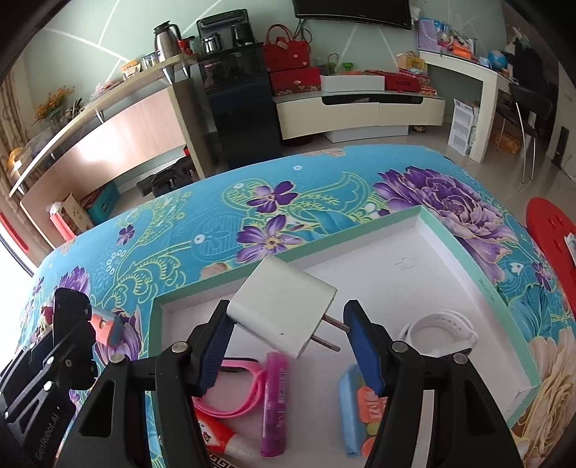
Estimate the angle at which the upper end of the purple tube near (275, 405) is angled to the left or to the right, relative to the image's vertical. 3 deg right
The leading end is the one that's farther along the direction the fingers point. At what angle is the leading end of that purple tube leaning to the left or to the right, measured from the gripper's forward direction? 2 deg right
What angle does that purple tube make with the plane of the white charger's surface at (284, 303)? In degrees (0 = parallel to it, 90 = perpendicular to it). 5 deg
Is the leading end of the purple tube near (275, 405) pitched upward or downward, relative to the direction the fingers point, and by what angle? 36 deg up
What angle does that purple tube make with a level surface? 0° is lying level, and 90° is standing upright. 1 deg
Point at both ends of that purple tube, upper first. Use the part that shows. (277, 352) and (272, 457)
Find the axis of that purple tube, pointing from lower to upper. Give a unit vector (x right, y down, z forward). [0.03, -0.73, 0.68]
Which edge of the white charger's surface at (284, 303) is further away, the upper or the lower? upper
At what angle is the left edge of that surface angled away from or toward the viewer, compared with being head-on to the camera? 2 deg away
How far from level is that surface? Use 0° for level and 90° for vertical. 8 deg
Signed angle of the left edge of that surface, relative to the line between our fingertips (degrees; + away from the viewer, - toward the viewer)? 2
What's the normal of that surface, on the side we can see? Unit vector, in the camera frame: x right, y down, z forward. [-0.03, -0.61, -0.79]
